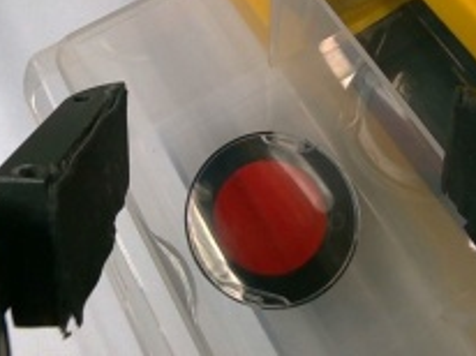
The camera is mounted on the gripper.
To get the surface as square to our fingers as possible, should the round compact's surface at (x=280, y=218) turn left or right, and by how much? turn it 6 degrees right
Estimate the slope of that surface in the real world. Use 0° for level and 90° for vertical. 4 degrees
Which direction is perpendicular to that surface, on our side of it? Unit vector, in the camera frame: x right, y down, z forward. (-0.07, -0.20, -0.98)
